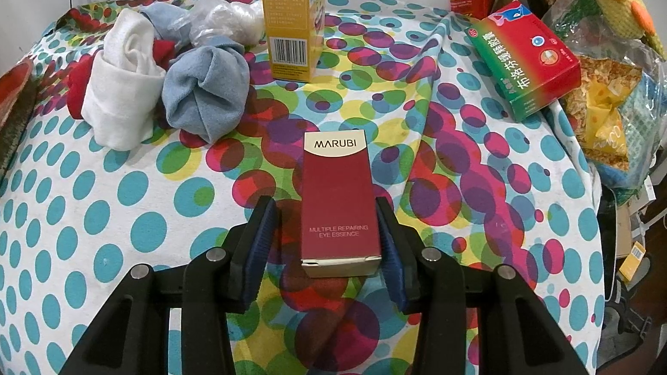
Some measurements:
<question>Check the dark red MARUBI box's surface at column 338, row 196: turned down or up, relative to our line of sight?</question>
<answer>Up</answer>
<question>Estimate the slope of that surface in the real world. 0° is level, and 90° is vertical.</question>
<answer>5 degrees</answer>
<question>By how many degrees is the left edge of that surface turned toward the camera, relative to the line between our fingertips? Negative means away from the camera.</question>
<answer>-3</answer>
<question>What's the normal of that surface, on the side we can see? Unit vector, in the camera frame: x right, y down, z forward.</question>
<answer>x=-0.02, y=-0.49, z=-0.87</answer>
